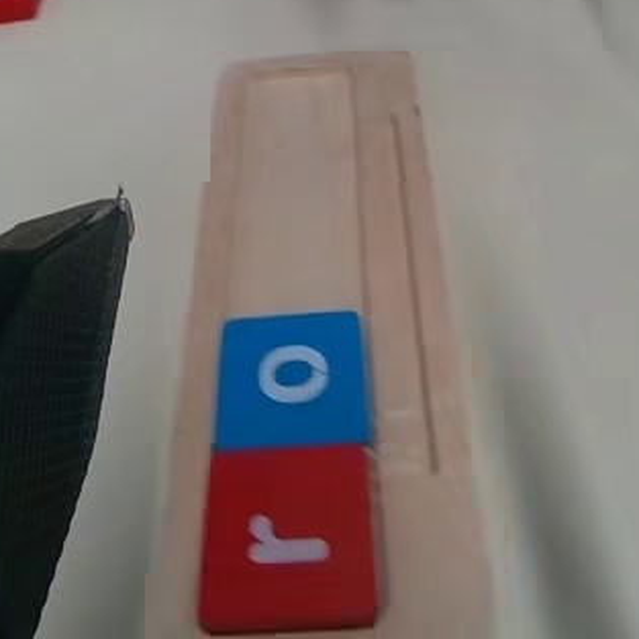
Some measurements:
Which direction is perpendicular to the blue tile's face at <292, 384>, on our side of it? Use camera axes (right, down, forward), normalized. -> (-0.11, -0.55, -0.83)
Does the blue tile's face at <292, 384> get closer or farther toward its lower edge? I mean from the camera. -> Closer.
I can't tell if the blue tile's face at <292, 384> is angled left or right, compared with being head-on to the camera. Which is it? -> Left.
